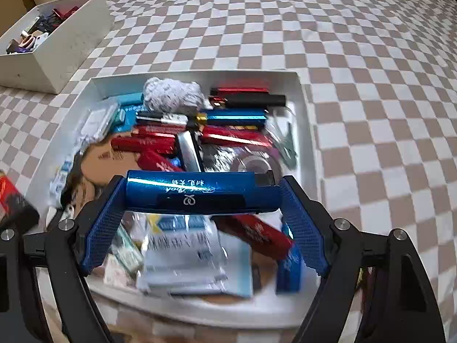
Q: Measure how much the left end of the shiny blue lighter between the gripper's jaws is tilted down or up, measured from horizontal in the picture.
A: up by 1 degree
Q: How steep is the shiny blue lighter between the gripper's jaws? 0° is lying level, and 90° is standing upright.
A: 13 degrees
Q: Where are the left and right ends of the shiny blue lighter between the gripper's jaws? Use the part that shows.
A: (125,190) and (281,192)
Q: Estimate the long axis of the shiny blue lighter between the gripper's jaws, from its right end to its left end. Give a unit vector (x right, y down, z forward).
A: [-0.99, -0.01, -0.16]
